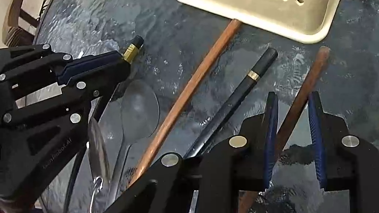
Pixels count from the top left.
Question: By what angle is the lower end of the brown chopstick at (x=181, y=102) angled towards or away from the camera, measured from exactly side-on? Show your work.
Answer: Ends: lower (x=132, y=186); upper (x=238, y=20)
Axis, upper to lower (right, down, forward): [-0.56, 0.83, 0.04]
Result: 3° away from the camera

